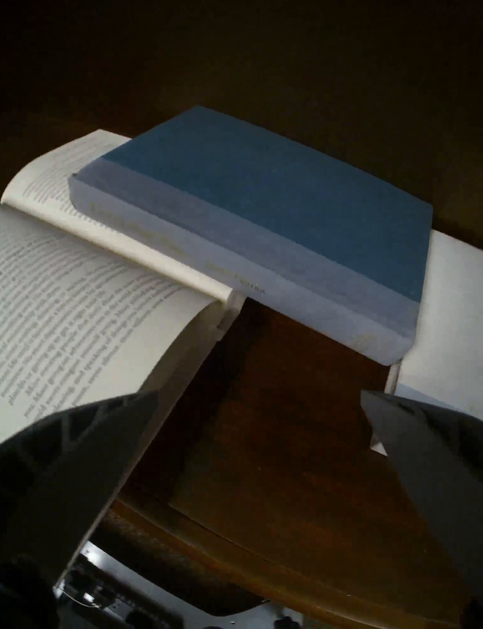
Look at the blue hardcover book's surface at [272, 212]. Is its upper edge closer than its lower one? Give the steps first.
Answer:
Normal (right, down, forward): x=0.13, y=-0.56, z=-0.82
Result: nope
